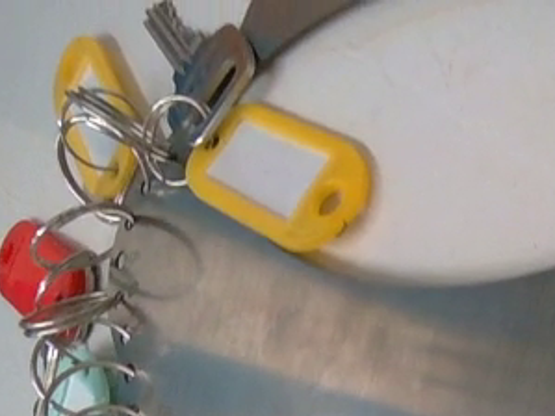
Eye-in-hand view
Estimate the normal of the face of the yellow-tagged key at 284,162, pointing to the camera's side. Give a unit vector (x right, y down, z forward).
(-0.74, -0.29, -0.60)

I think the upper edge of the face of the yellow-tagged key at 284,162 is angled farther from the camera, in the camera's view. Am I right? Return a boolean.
true

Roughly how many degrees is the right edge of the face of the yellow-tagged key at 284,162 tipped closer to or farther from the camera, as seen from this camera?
51 deg closer to the camera

